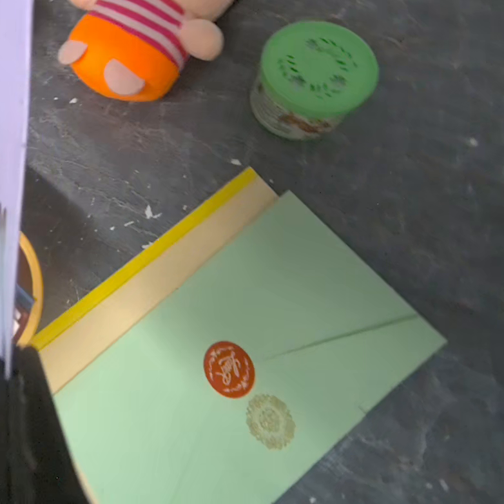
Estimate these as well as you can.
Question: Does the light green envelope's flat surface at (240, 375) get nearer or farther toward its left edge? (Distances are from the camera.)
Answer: Nearer

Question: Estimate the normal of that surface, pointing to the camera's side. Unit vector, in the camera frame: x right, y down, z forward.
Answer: (0.22, -0.18, -0.96)

